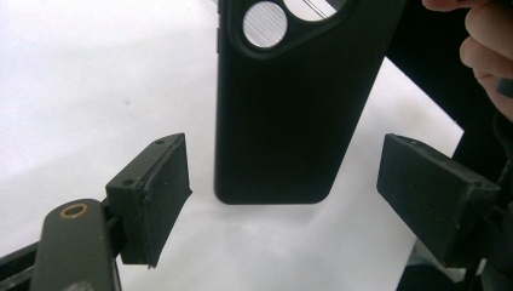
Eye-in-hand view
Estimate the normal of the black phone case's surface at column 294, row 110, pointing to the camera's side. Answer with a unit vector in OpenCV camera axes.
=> [0.12, 0.61, -0.79]
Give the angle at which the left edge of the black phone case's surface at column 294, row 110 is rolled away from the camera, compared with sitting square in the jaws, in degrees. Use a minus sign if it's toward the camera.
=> -7
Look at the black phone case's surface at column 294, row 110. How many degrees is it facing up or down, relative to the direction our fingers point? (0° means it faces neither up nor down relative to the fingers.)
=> 20° down.
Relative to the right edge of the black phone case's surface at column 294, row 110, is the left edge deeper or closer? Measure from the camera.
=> Closer.
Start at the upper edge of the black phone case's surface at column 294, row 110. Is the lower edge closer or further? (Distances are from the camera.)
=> Further.
